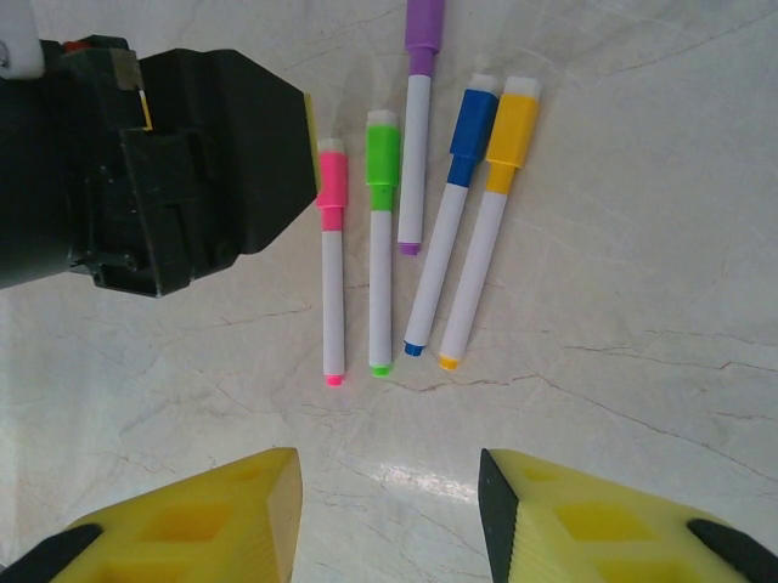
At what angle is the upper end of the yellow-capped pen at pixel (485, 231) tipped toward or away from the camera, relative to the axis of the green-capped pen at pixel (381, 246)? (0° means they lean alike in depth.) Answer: 0 degrees
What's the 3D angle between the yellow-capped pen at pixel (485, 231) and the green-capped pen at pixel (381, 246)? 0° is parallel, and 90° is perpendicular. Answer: 12 degrees
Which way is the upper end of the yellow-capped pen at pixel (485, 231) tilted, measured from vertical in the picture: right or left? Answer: Right
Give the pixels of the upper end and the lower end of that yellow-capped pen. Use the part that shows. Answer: (527, 78) and (446, 369)
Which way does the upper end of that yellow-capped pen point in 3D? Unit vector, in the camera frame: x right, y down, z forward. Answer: (0.22, -0.94, -0.26)
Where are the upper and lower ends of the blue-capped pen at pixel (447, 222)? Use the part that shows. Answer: (487, 75) and (410, 355)
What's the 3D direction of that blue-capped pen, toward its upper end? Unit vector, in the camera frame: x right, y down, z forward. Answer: (0.23, -0.93, -0.28)
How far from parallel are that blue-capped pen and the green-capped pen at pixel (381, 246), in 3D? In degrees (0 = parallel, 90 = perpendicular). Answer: 13 degrees
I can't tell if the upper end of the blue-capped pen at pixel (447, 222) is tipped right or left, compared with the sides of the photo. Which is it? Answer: Right
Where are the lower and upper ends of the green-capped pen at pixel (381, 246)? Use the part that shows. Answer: (379, 375) and (383, 111)
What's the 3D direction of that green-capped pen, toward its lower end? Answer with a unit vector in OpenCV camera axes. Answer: (-0.02, 0.98, 0.22)
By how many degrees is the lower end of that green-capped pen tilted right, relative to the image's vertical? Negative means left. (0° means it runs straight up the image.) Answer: -1
